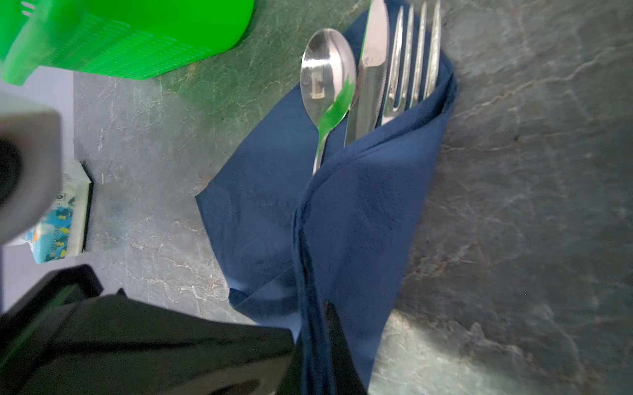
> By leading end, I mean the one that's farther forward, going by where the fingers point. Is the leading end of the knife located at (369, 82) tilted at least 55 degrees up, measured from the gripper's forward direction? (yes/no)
yes
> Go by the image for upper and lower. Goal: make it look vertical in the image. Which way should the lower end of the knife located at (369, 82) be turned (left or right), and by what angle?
turn it right by 10 degrees
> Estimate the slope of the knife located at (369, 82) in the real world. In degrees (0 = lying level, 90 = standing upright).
0 degrees
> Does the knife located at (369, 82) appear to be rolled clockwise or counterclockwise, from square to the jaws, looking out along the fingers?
clockwise
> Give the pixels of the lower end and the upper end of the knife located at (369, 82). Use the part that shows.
(357, 148) and (384, 0)
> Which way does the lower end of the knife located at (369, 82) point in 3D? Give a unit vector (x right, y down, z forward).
[-0.17, 0.97, 0.16]
